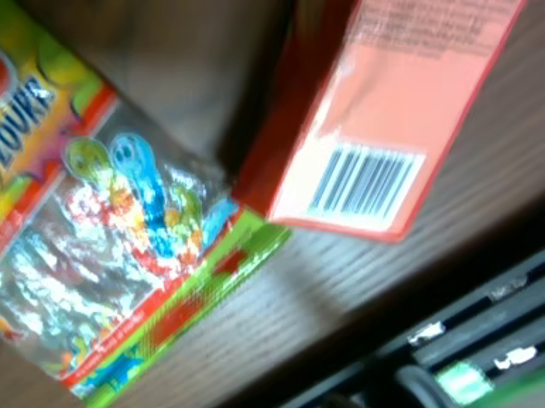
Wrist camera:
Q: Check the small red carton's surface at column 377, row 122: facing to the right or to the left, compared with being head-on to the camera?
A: right
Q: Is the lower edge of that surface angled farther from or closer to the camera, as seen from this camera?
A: farther
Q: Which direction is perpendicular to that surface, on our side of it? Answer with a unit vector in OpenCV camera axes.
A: (0.36, 0.40, -0.84)
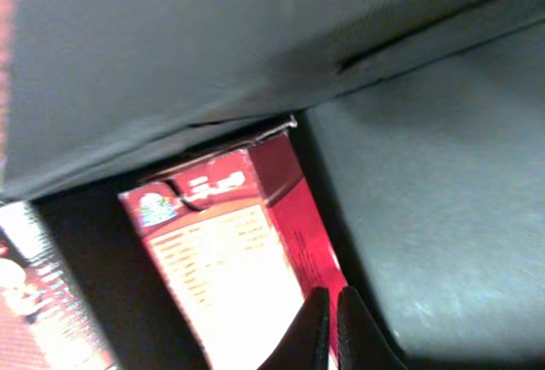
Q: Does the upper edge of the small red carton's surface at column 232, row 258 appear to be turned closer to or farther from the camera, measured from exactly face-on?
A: closer
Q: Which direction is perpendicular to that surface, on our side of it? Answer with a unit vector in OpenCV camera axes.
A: (-0.38, 0.24, -0.89)
